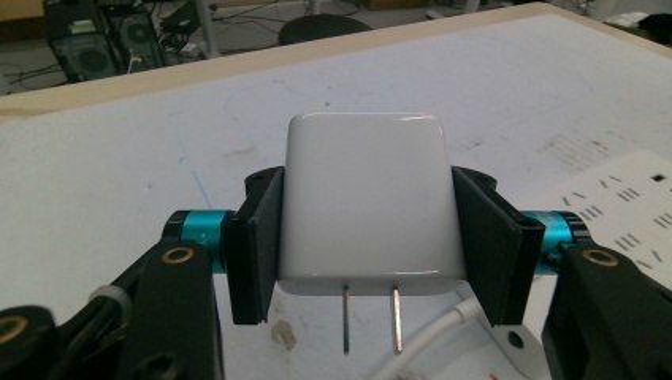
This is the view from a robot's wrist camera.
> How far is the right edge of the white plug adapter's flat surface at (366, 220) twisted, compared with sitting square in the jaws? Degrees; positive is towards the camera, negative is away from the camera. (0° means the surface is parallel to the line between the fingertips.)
1
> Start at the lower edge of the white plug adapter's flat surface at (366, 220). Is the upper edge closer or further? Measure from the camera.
further
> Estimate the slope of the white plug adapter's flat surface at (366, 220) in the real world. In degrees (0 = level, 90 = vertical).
19°
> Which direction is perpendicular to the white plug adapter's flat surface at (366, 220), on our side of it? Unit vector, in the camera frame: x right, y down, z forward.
x=-0.01, y=-0.44, z=-0.90
